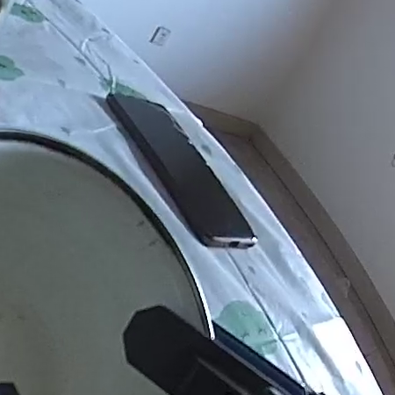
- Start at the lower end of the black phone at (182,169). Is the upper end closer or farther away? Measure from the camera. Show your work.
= Ends: upper (119,85); lower (238,256)
Axis, lower to upper (right, down, forward): x=-0.51, y=-0.73, z=0.45
Result: farther away
